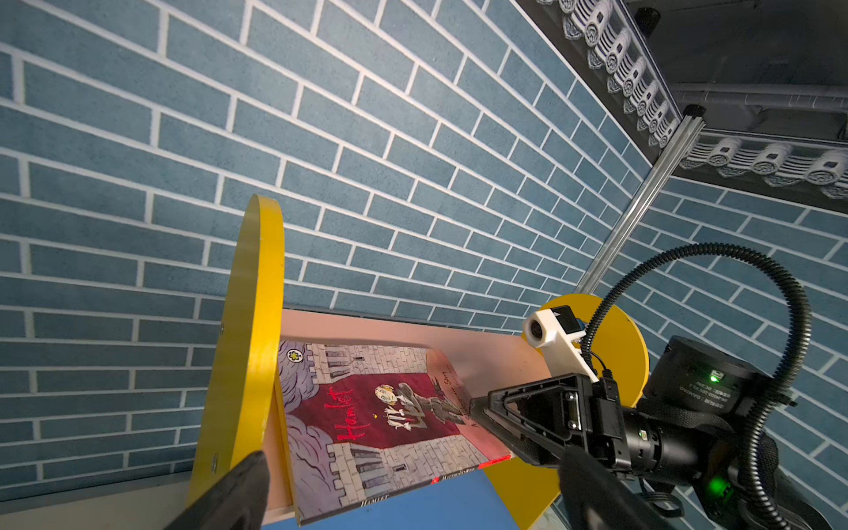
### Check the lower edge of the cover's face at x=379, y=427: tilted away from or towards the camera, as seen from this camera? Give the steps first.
Normal (right, down, forward): [0.44, -0.84, -0.32]
Result: Towards the camera

